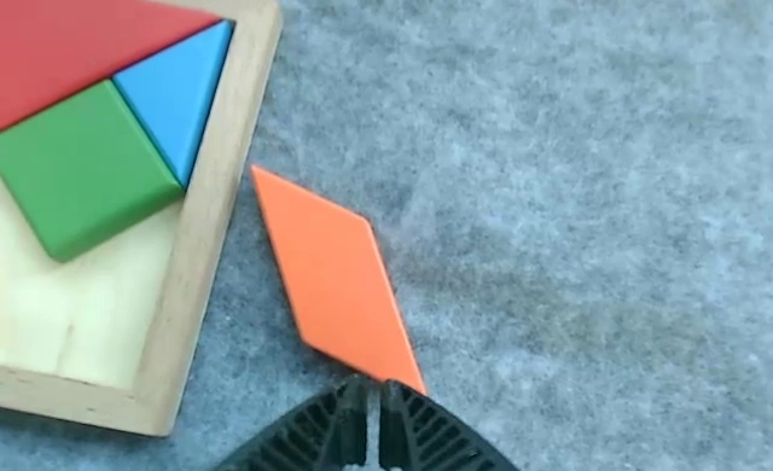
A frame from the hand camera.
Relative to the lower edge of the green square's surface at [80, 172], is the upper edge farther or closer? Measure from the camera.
farther

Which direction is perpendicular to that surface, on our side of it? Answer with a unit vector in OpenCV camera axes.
x=0.05, y=-0.29, z=-0.96

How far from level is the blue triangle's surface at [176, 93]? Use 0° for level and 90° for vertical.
0 degrees

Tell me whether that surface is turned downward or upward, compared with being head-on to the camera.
upward

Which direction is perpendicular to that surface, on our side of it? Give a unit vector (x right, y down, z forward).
x=0.07, y=-0.30, z=-0.95

